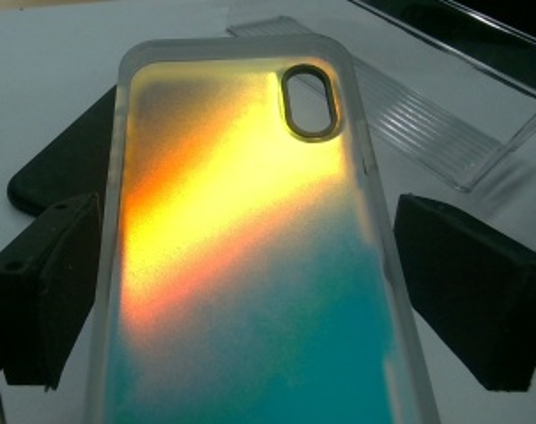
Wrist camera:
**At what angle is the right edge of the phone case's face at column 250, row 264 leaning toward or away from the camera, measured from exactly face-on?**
3 degrees away from the camera

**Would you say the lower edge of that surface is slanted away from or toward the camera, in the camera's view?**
toward the camera

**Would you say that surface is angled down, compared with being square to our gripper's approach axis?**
no

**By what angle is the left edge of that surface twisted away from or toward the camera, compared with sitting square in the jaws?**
3 degrees away from the camera

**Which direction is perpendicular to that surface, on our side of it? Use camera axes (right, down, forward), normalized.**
x=0.09, y=-0.41, z=-0.91

